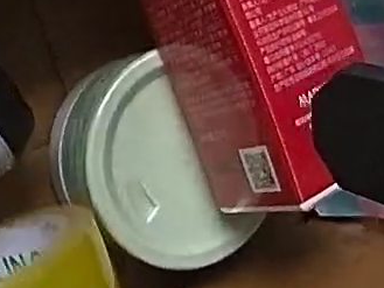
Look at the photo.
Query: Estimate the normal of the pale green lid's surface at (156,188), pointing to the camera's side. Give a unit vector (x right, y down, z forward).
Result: x=0.44, y=0.00, z=-0.90
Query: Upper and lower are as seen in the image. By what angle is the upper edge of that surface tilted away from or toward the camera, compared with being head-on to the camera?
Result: 4° toward
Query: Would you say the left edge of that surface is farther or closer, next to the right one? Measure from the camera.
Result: Closer
